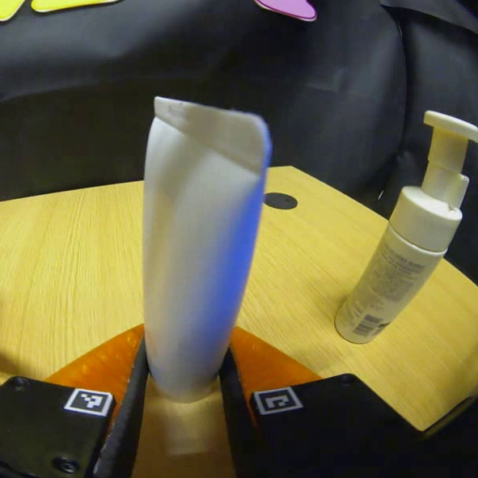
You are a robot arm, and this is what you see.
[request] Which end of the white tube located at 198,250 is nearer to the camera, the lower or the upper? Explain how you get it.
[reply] Ends: upper 208,98; lower 184,401
Axis, lower to upper (right, down, forward): (0.12, -0.91, -0.39)
Result: upper
